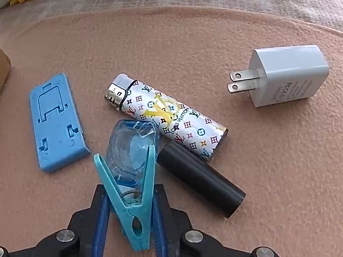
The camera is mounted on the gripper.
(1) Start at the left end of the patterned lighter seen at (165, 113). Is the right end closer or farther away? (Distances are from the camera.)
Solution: Closer
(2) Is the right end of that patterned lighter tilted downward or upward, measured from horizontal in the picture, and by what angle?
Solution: Down by 31 degrees
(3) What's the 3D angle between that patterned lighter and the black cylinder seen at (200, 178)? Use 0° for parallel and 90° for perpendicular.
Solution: 4 degrees
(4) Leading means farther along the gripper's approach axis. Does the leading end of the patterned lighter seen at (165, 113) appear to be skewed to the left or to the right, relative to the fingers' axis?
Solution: Left
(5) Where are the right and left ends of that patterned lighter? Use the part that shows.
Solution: (218, 146) and (111, 82)
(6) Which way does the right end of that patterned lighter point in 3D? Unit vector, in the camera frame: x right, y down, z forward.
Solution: (0.81, 0.50, -0.31)
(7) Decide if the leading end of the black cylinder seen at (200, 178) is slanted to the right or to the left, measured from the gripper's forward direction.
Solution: Left
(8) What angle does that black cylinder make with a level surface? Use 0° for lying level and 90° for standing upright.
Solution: 3 degrees
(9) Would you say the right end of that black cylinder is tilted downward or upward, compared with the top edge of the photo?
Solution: Down
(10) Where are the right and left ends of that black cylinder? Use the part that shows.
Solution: (238, 207) and (162, 149)
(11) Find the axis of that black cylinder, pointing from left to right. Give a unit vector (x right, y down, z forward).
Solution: (0.79, 0.56, -0.26)
